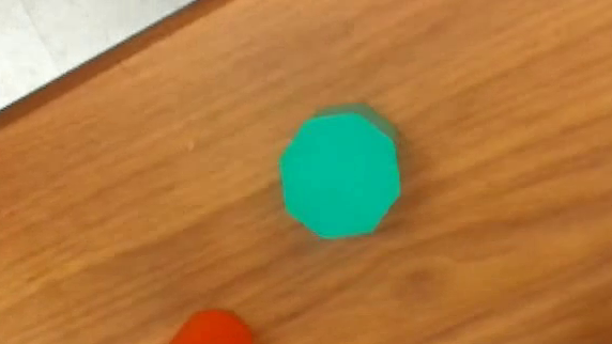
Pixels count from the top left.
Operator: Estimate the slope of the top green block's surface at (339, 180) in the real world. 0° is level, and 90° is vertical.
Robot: 5°
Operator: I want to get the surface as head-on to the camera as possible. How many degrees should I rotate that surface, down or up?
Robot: turn it 13° up
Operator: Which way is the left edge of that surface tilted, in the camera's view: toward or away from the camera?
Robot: away from the camera
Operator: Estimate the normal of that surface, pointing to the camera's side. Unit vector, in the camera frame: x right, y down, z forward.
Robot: (-0.21, 0.21, -0.95)
